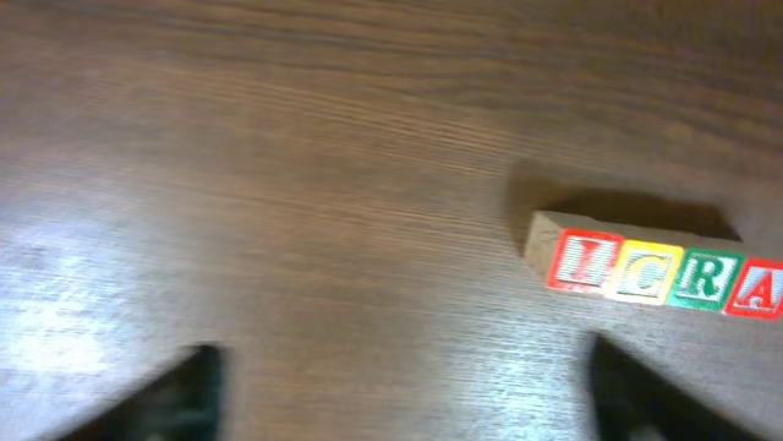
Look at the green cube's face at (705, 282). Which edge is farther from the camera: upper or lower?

the lower edge

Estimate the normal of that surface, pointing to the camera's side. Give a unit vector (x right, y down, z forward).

x=0.06, y=0.28, z=-0.96

